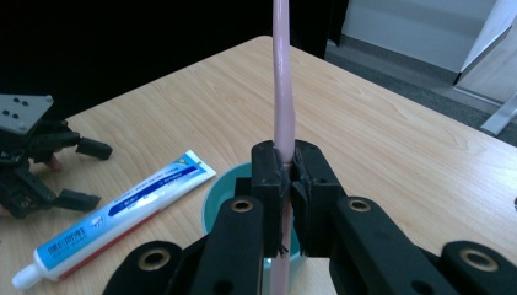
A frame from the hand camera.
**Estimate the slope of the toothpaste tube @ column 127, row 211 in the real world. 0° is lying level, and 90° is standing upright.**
5°

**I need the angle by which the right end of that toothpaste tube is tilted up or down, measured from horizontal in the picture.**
up by 34°

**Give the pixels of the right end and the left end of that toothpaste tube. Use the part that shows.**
column 205, row 158 and column 16, row 288

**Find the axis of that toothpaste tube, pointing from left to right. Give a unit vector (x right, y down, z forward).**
(0.67, -0.51, 0.54)

